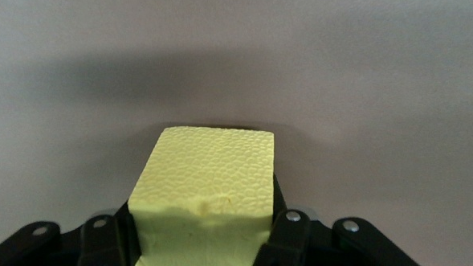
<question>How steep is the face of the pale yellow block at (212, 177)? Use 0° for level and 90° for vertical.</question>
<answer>84 degrees.</answer>
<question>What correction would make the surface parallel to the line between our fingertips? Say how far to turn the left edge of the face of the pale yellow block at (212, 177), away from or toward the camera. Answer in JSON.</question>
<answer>{"turn": "away", "degrees": 1}</answer>
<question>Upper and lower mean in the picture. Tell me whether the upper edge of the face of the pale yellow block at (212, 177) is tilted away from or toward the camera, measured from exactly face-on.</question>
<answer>Away.</answer>
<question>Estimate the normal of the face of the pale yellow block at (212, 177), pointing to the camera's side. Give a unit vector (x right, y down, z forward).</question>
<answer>(0.01, -0.85, -0.52)</answer>
